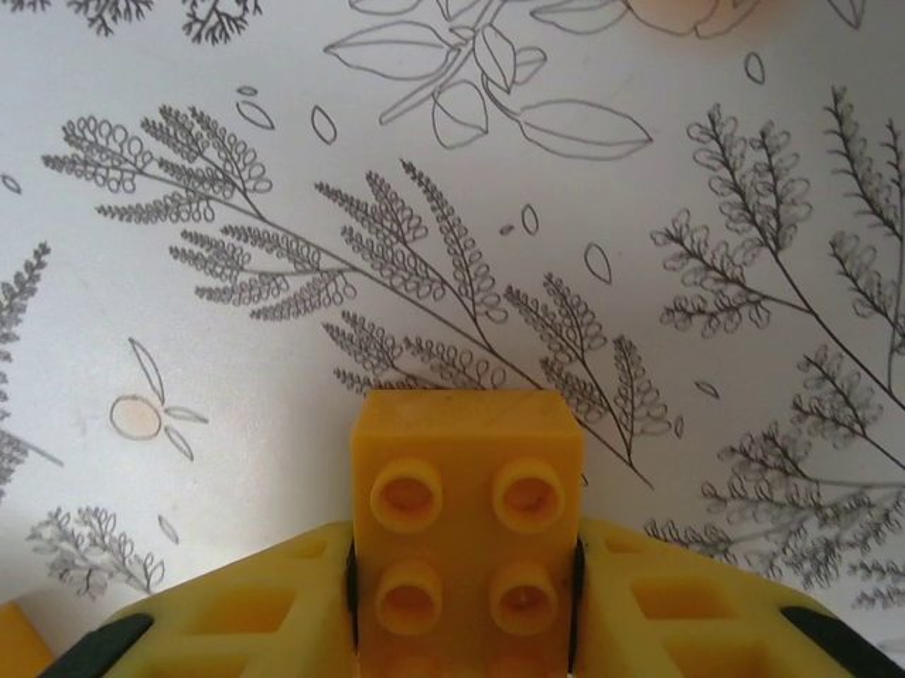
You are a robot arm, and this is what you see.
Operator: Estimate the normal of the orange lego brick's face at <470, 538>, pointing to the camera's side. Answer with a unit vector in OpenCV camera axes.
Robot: x=0.00, y=0.19, z=-0.98
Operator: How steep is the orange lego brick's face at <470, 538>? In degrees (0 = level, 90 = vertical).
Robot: 2°
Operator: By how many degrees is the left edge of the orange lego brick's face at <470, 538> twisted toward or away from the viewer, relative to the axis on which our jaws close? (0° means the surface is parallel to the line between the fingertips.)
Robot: 0°
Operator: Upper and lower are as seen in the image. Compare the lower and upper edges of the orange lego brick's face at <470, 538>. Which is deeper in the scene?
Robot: the lower edge
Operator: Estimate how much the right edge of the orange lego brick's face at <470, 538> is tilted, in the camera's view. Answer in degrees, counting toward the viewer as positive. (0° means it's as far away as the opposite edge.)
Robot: -2
